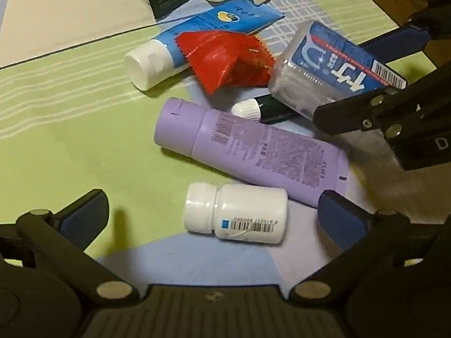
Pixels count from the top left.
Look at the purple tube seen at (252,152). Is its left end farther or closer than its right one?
closer

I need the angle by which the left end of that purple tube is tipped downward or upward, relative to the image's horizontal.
up by 20 deg

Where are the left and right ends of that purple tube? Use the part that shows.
(158,118) and (346,185)

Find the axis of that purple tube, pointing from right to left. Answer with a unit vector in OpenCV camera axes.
x=-0.94, y=-0.34, z=-0.11

